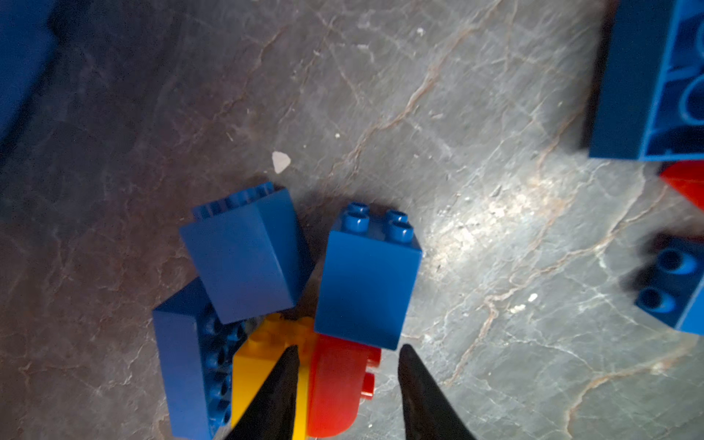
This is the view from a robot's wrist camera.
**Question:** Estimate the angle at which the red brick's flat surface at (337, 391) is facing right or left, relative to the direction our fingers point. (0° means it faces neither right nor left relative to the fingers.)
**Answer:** left by 5 deg

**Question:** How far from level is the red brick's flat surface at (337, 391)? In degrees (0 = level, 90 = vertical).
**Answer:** 5 deg

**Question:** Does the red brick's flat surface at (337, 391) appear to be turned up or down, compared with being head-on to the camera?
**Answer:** down

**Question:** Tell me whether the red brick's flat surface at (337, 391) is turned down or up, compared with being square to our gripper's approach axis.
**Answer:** up

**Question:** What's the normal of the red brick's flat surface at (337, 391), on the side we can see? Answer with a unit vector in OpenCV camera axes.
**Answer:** x=-0.06, y=0.18, z=-0.98

